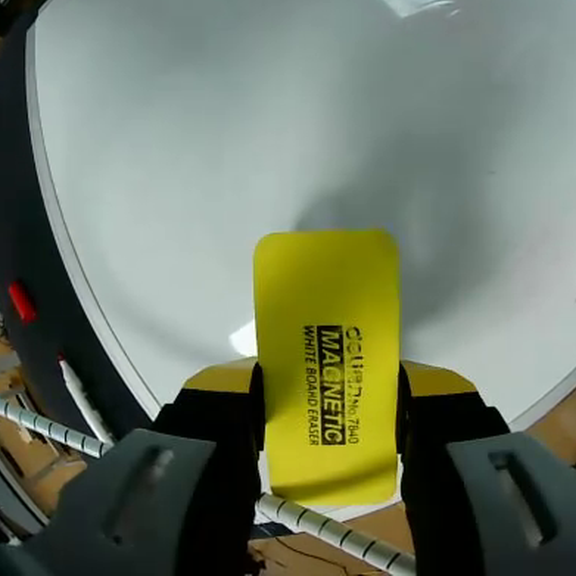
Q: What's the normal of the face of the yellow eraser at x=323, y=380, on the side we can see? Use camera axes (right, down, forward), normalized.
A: [-0.13, -0.03, -0.99]
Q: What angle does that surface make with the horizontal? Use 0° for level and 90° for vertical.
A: 13 degrees
